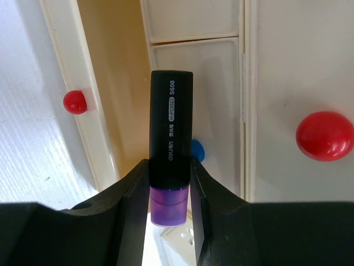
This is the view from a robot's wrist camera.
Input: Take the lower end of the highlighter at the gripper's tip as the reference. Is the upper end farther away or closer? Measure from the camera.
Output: closer
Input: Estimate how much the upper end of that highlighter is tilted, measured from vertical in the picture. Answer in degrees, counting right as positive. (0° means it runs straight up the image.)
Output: 0
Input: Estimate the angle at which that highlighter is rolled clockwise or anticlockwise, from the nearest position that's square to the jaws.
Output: 1° clockwise
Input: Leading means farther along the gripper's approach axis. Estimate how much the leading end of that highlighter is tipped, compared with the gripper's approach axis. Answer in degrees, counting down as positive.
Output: -52
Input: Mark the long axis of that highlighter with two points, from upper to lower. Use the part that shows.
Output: [170, 70] and [170, 226]
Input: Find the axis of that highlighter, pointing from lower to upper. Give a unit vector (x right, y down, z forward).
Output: x=0.00, y=-0.98, z=-0.19
